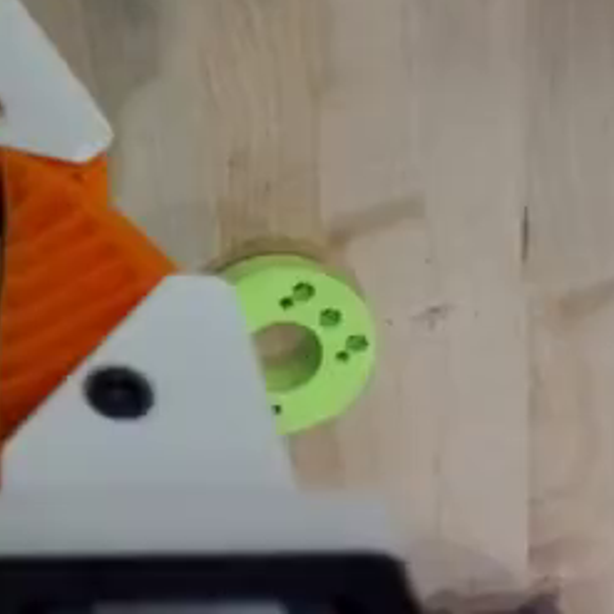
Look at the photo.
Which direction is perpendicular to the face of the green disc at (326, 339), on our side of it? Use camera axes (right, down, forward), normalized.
[0.34, 0.45, -0.83]
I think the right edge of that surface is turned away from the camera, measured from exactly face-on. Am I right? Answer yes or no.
Yes.
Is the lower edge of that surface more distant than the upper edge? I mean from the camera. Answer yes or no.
Yes.
